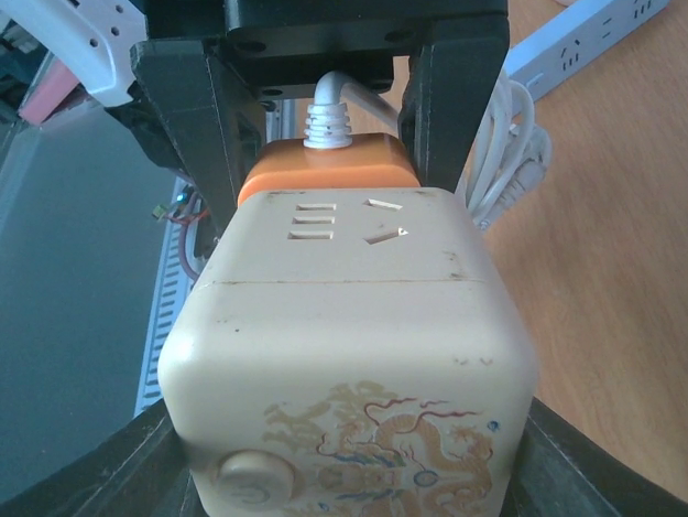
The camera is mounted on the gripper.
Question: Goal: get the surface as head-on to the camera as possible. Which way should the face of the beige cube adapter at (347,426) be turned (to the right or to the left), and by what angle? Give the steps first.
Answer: Normal (right, down, forward): (-0.02, 0.46, -0.89)
Result: Turn it 1 degree to the right

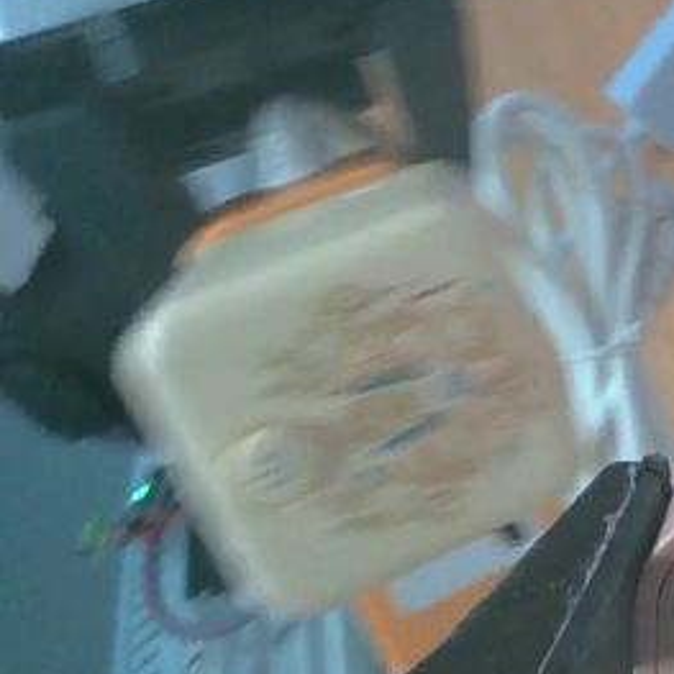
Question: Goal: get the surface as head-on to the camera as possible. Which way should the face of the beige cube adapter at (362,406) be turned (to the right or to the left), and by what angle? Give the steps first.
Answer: Normal (right, down, forward): (-0.02, 0.27, -0.96)
Result: 0 degrees

